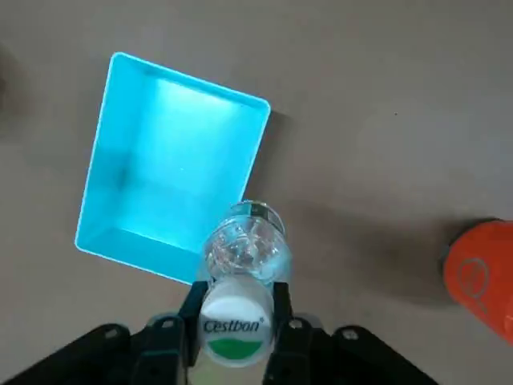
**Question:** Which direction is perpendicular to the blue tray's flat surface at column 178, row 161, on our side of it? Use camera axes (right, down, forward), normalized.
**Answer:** x=-0.04, y=0.21, z=-0.98

